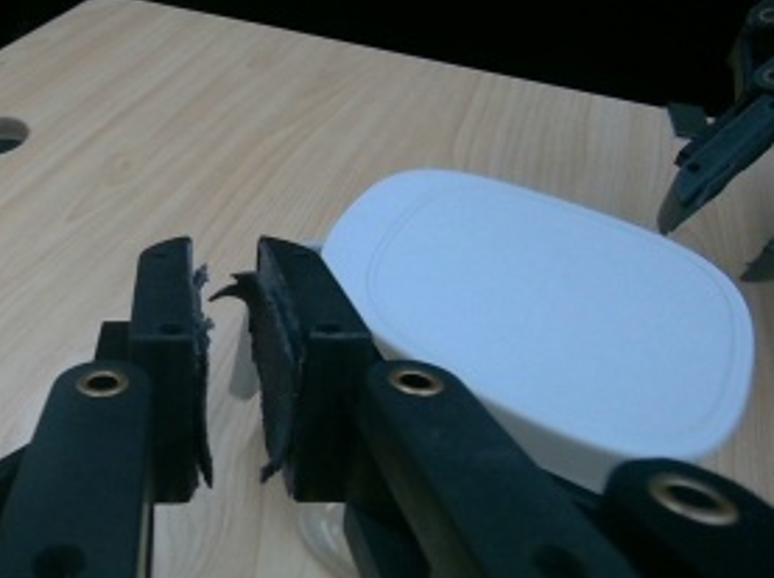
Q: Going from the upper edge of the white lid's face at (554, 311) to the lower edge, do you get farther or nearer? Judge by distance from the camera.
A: Nearer
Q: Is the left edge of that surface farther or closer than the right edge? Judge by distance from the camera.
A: Closer
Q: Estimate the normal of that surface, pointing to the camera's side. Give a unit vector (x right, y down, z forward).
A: [0.24, -0.70, -0.67]
